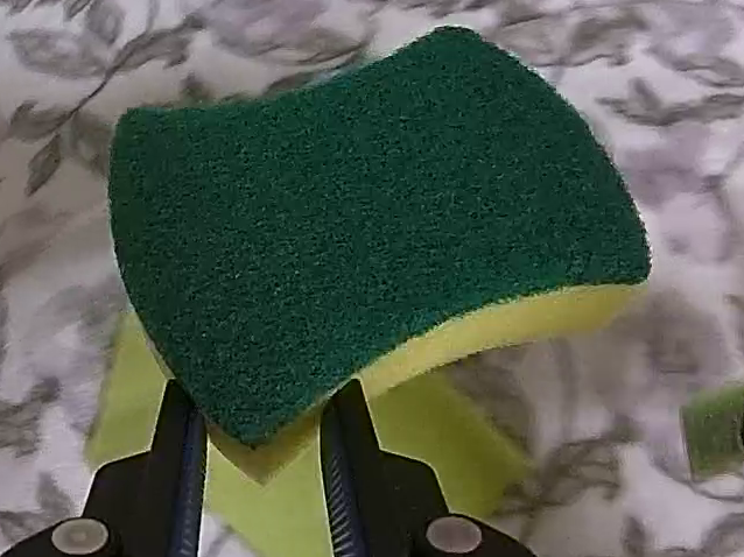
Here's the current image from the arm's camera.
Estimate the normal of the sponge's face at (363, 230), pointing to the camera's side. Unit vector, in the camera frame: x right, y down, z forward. x=0.08, y=-0.46, z=-0.89
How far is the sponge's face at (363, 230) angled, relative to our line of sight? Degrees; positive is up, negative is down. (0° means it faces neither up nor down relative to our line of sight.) 31
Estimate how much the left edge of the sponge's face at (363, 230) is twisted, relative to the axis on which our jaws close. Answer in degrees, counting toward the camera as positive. -4
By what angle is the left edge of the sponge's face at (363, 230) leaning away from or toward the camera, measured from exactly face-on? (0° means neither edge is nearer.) Toward by 4°
